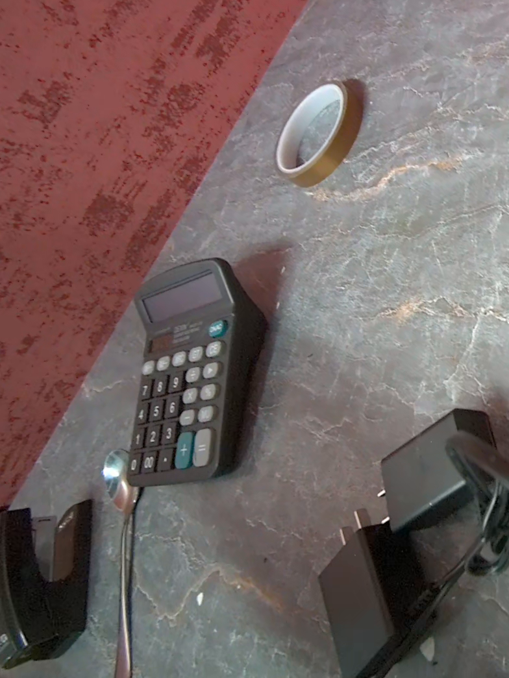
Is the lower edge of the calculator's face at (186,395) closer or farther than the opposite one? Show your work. Normal (right, down, forward): x=-0.87, y=-0.13, z=-0.48
Result: closer
